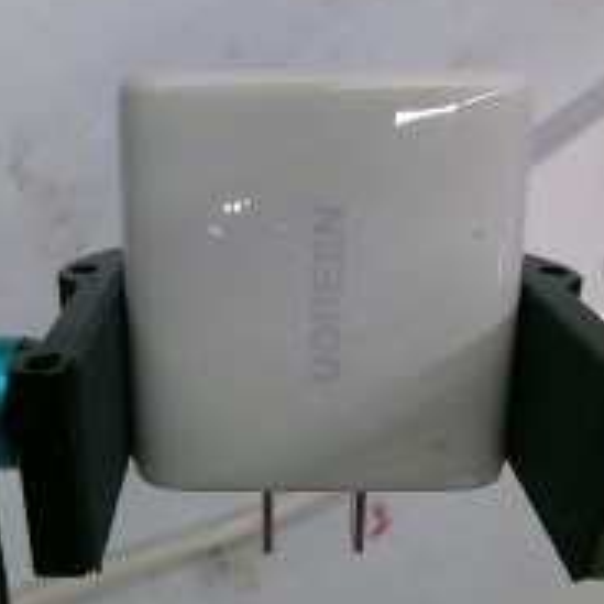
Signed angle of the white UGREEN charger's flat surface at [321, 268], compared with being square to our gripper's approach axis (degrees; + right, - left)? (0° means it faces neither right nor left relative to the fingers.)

-1

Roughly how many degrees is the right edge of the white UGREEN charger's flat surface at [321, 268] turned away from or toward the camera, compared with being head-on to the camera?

5 degrees away from the camera.

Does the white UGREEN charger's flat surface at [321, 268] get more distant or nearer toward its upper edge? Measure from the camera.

Nearer.

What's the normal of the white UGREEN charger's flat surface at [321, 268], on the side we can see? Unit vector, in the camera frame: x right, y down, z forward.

x=0.06, y=0.23, z=-0.97

